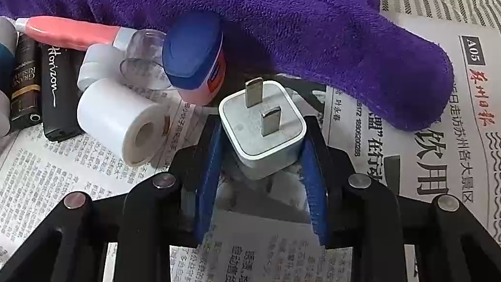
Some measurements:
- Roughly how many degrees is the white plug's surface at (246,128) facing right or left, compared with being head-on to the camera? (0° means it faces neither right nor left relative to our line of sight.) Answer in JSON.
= {"direction": "none", "degrees": 0}
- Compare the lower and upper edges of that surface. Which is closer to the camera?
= lower
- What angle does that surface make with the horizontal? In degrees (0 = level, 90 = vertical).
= 4°
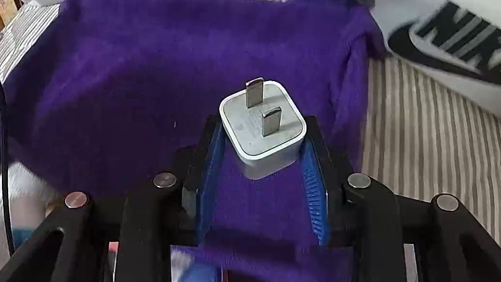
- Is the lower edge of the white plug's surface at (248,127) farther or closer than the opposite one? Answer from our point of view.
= closer
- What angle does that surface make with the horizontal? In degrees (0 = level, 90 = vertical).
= 11°
